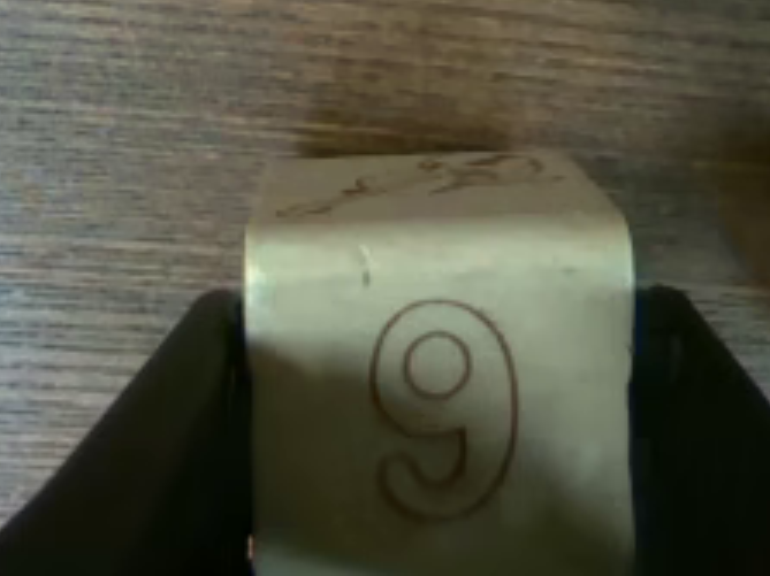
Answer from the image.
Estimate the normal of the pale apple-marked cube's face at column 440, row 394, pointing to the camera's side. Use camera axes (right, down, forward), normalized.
x=0.02, y=0.28, z=-0.96
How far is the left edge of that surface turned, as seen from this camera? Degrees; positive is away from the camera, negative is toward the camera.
-4
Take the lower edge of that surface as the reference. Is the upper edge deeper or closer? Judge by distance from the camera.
Closer
